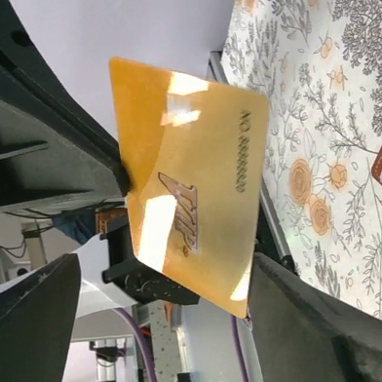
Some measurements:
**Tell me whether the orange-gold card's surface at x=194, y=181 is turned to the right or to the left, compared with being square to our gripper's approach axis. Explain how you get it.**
Normal (right, down, forward): [-0.64, 0.38, -0.67]
Fingers: [-0.04, -0.74, 0.67]
Result: To the left

